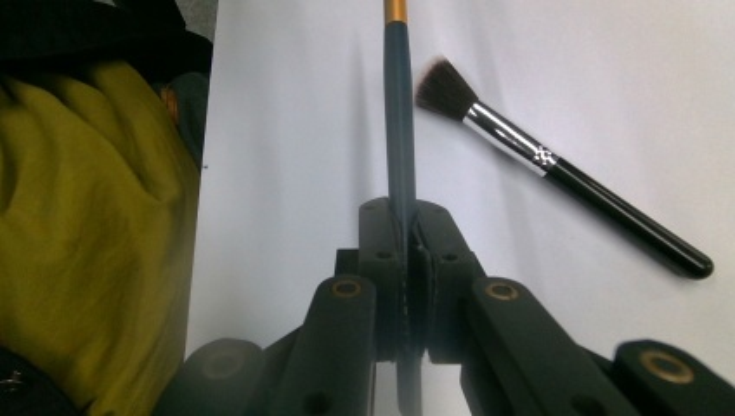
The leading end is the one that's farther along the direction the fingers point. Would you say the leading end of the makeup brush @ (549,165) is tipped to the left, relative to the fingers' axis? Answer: Yes.
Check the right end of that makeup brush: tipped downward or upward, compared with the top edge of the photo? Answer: Downward.
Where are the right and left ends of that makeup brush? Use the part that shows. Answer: (710,273) and (422,80)
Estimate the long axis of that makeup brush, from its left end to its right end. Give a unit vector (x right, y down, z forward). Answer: (0.76, 0.61, -0.23)
